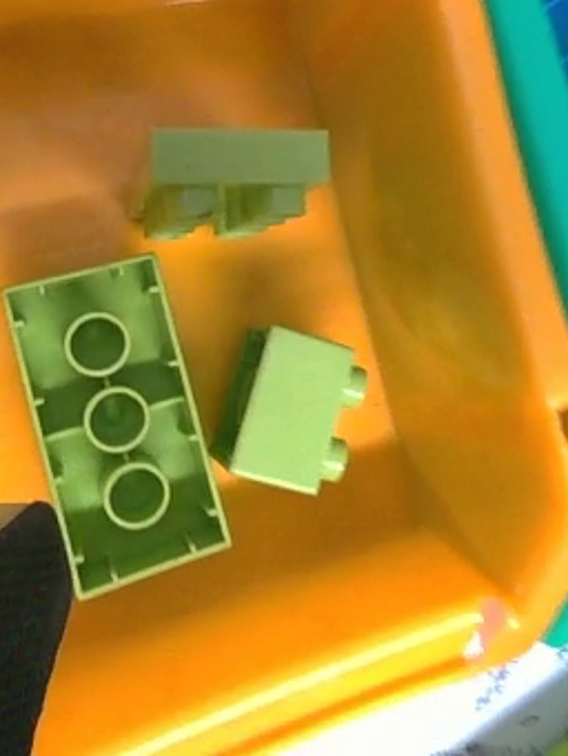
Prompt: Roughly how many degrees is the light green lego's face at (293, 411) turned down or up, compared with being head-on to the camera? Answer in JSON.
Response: {"direction": "down", "degrees": 5}

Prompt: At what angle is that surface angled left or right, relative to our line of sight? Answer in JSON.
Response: {"direction": "right", "degrees": 13}

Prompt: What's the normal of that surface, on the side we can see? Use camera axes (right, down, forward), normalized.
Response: (0.21, 0.05, -0.98)

